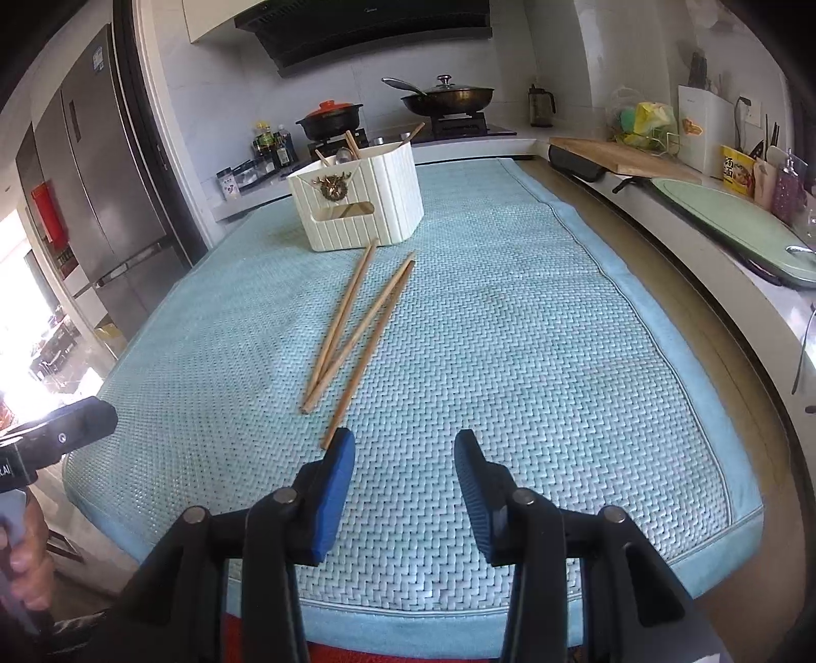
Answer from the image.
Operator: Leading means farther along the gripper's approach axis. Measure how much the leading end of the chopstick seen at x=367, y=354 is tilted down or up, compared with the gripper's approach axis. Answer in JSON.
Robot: {"direction": "up", "degrees": 33}
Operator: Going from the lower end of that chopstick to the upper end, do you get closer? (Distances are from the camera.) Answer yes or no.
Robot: No.
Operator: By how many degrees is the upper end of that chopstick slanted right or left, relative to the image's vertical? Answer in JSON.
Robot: {"direction": "right", "degrees": 25}
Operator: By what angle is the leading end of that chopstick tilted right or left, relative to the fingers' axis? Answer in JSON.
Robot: {"direction": "right", "degrees": 18}
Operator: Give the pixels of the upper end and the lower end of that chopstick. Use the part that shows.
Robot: x=413, y=260 and x=323, y=449
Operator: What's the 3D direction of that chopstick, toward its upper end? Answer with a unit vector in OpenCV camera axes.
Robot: x=0.26, y=-0.67, z=0.70
